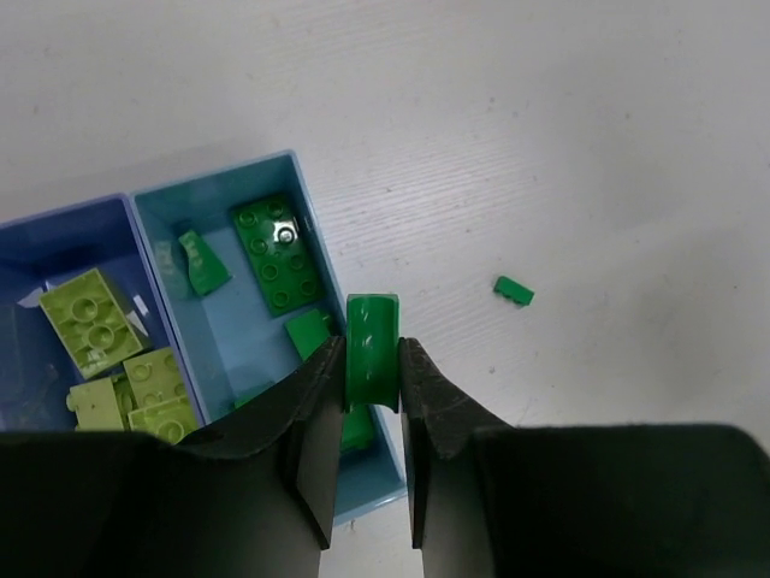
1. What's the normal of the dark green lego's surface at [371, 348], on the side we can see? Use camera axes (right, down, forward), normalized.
(0.07, -0.10, -0.99)
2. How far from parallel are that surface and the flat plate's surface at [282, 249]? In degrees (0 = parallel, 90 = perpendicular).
7°.
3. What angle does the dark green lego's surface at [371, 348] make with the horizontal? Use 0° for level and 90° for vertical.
7°.
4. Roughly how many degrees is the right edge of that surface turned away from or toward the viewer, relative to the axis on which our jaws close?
Away by 5°.
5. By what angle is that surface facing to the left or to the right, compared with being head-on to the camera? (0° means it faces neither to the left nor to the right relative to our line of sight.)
Right by 2°.
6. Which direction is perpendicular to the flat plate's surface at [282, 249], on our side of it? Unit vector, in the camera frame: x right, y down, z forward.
(0.18, -0.02, -0.98)
